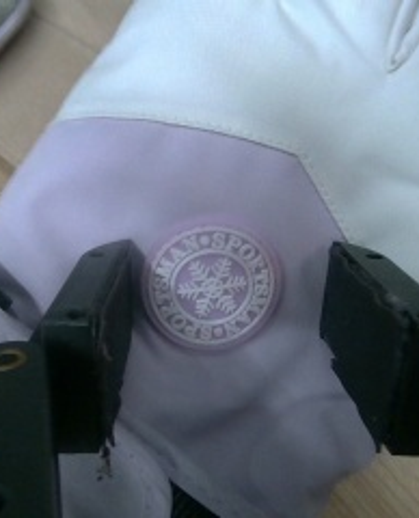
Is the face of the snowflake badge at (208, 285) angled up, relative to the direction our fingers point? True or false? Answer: True.
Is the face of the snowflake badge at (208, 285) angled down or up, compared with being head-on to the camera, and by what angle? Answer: 0°.
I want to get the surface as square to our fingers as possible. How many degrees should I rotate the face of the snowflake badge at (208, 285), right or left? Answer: Turn it left by 1°.
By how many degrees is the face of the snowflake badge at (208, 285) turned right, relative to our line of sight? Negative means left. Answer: 4
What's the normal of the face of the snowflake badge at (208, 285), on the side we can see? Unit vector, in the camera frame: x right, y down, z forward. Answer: [0.08, -0.05, -1.00]
